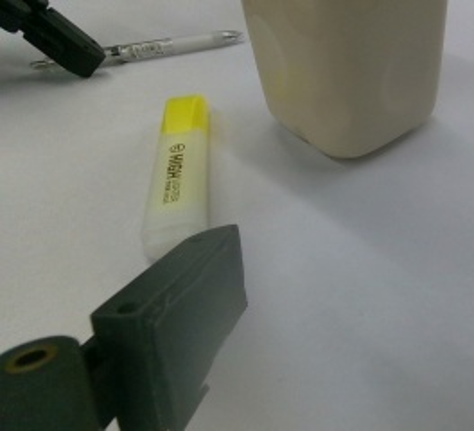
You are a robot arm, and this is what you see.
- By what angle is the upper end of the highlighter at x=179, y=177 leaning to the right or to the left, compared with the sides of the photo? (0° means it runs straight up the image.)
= Right by 6 degrees.
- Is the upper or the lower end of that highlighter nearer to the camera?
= Lower.
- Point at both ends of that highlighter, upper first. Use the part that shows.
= x=188, y=93 and x=170, y=260
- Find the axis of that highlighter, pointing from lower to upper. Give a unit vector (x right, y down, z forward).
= x=-0.03, y=-0.69, z=0.72
